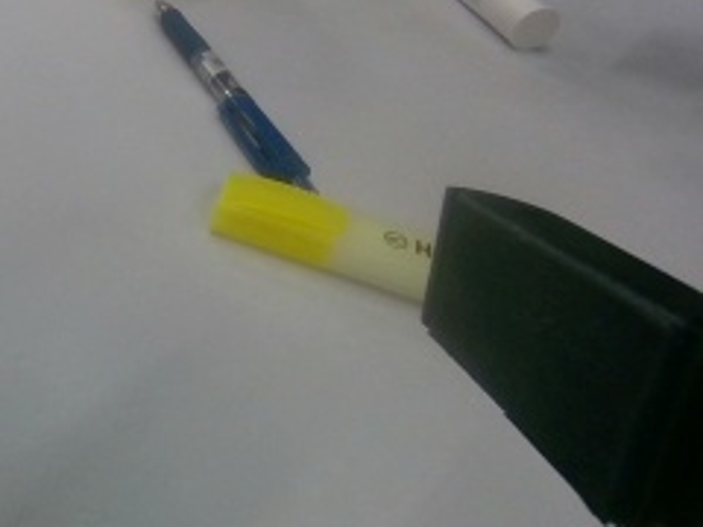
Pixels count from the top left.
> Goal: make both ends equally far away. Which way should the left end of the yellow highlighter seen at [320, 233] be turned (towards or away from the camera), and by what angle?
Turn it 8° away from the camera
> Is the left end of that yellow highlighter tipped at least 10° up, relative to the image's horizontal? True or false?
True
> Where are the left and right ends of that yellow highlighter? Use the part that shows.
[220, 199] and [432, 271]
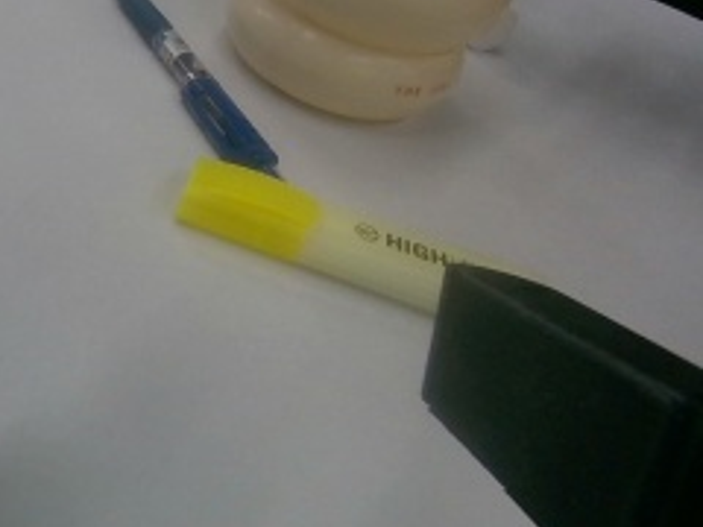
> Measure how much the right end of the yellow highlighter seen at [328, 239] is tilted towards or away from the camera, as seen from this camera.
15° away from the camera
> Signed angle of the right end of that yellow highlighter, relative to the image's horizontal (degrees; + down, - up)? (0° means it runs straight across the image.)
21
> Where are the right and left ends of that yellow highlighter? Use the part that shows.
[492, 302] and [186, 185]
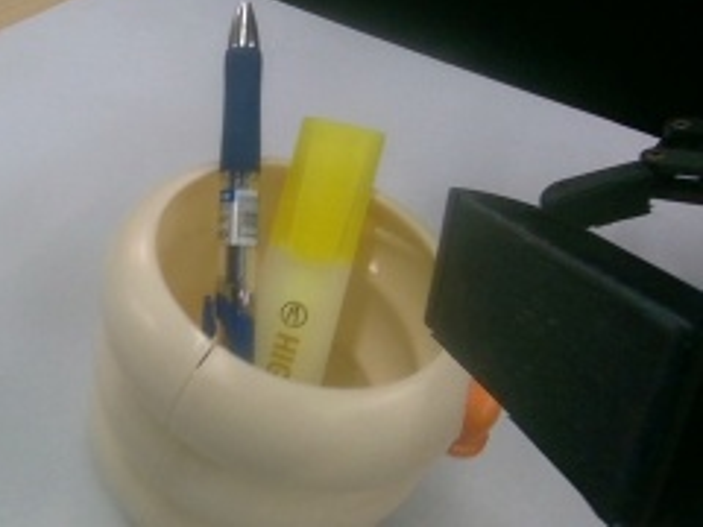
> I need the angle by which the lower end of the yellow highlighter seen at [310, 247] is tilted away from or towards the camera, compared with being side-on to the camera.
7° away from the camera
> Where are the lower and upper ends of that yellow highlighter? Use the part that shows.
[280, 375] and [340, 121]
